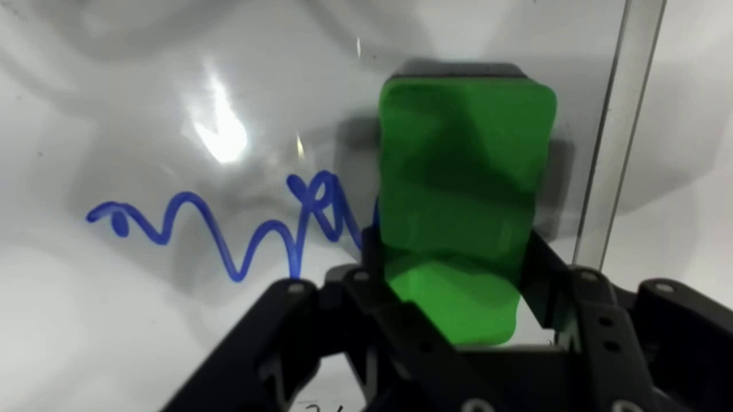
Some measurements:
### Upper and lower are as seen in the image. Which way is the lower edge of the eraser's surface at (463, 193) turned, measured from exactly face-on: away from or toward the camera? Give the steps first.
Normal (right, down, forward): (-0.01, 0.38, -0.93)
Result: away

